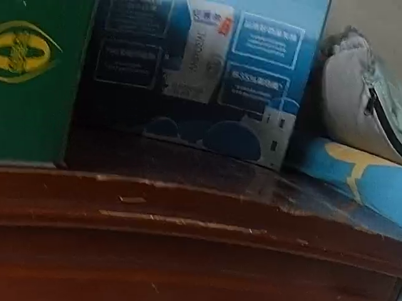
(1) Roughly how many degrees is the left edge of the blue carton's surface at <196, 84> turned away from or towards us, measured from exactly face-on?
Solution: away by 3 degrees
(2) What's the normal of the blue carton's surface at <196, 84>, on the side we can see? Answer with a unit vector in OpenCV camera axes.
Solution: (-0.05, 0.08, -1.00)
